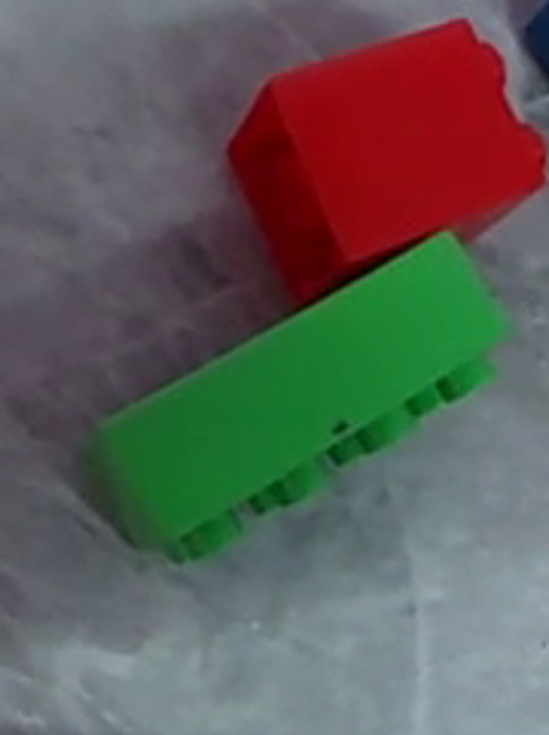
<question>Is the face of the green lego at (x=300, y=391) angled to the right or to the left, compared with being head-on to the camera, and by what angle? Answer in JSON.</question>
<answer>{"direction": "right", "degrees": 16}</answer>
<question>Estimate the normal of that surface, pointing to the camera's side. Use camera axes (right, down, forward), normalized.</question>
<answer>[0.25, -0.16, -0.95]</answer>
